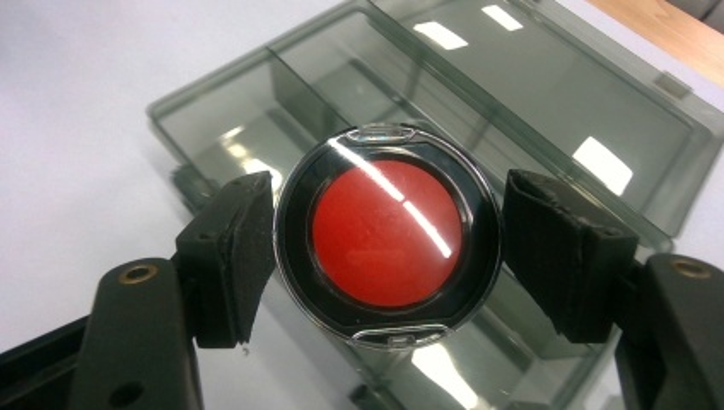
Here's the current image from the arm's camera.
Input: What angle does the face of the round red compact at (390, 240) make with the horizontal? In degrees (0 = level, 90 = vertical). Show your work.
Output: Normal (right, down, forward): (0.00, -0.17, -0.98)
Up: (0.08, -0.43, -0.90)
Result: 16 degrees
